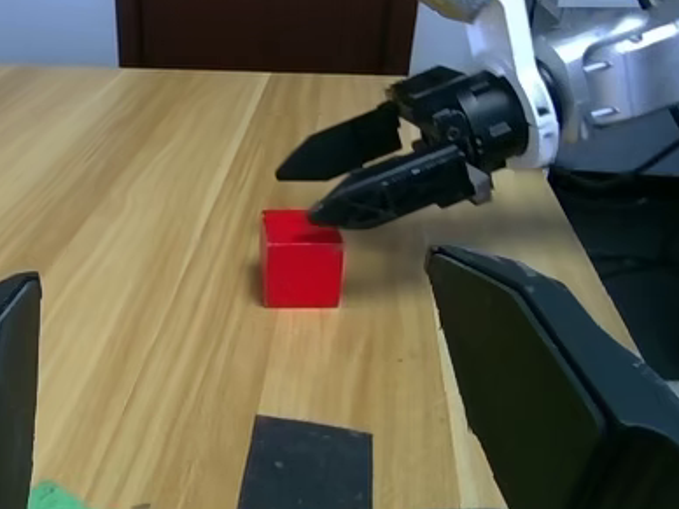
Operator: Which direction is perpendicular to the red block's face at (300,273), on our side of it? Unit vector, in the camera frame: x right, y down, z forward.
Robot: x=0.20, y=0.48, z=-0.85
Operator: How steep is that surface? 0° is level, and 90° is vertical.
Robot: 88°
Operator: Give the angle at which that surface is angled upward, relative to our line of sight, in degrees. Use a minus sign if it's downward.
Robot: -31
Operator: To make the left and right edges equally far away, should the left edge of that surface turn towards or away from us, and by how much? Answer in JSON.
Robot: {"turn": "away", "degrees": 10}
